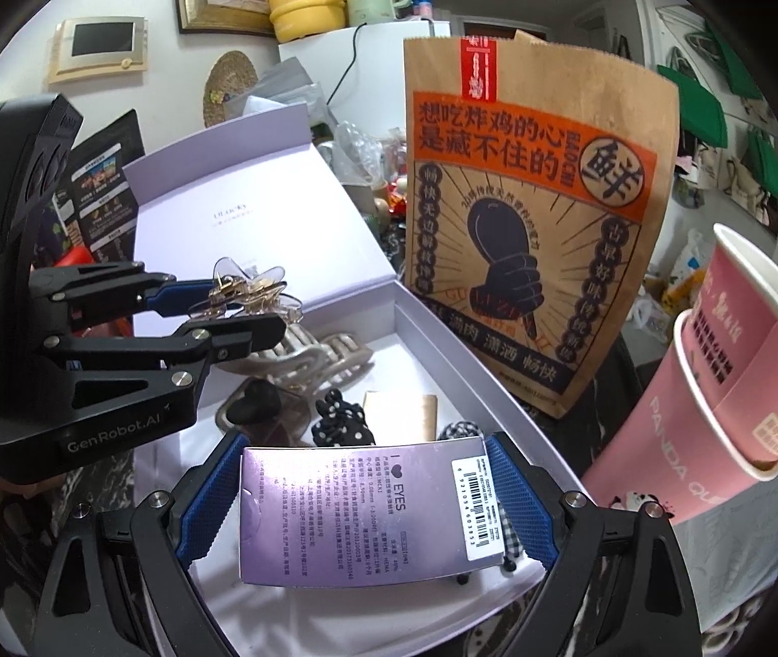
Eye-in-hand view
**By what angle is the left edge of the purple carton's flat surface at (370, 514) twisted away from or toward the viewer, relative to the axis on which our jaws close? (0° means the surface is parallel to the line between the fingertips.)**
toward the viewer by 2 degrees

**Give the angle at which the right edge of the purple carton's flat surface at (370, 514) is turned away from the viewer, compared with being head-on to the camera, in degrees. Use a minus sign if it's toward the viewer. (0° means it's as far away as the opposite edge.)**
3

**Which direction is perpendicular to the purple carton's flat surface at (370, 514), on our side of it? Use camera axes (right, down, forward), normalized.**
(0.10, -0.64, -0.76)

